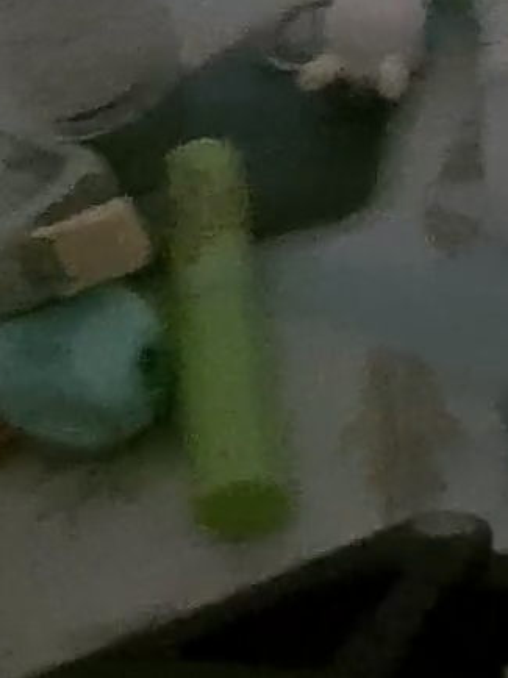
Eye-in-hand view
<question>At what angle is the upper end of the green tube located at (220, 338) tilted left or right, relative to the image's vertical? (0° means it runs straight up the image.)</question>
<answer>7 degrees left.</answer>
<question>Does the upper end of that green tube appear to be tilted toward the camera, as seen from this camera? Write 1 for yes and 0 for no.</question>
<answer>0</answer>
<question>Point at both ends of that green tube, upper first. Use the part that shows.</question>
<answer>(203, 139) and (250, 536)</answer>
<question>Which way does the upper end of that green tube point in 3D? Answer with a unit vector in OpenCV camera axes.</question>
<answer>[-0.10, -0.75, 0.65]</answer>
